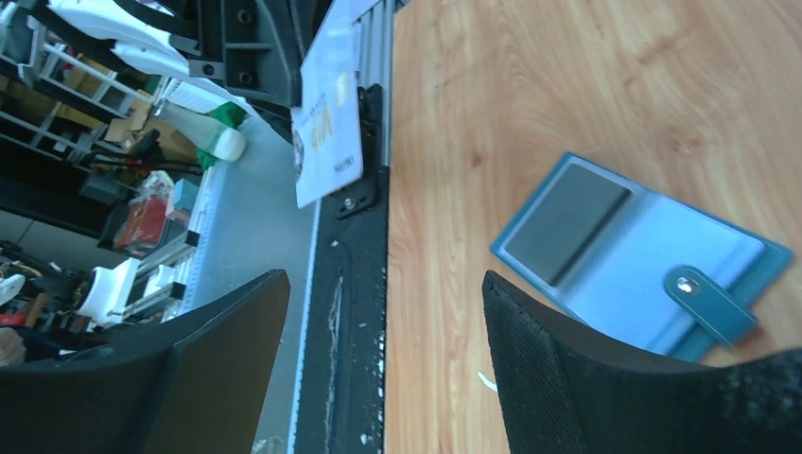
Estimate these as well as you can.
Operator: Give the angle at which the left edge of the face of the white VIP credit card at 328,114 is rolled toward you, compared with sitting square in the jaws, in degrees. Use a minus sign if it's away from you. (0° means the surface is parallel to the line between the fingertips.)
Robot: -61
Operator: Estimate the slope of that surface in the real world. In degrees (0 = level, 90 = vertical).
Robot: 28°.
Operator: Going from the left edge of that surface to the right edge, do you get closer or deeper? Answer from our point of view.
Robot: Closer.
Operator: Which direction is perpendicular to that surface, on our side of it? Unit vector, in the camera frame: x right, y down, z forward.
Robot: [-0.87, 0.01, -0.50]
